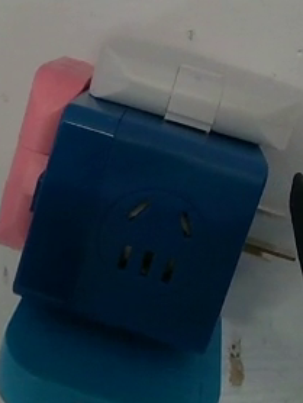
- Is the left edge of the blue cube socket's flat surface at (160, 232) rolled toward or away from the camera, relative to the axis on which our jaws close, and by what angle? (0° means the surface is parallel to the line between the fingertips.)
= away from the camera by 3°
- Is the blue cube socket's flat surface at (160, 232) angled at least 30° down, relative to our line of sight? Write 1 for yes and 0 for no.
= 0
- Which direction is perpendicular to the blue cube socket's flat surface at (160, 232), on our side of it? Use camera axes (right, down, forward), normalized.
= (-0.08, 0.31, -0.95)
